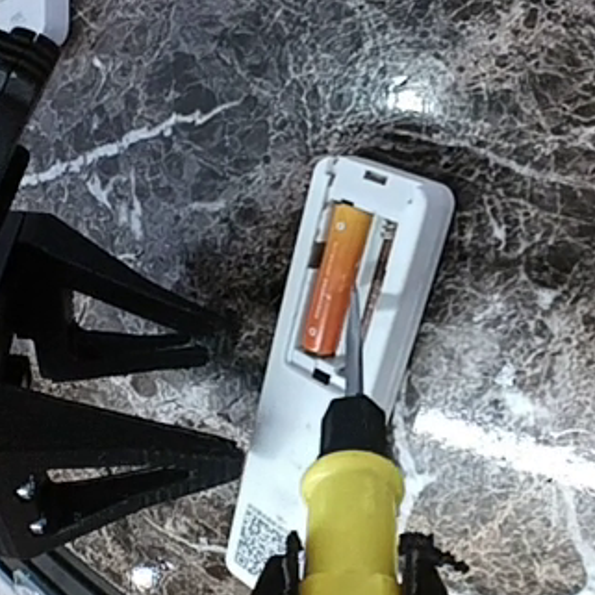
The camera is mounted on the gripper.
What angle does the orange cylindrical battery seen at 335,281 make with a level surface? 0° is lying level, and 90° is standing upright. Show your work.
Ends: upper 354,205; lower 317,356
Axis, lower to upper (right, down, forward): (0.21, -0.92, -0.33)
Up: (-0.60, 0.13, -0.79)
Result: 1 deg
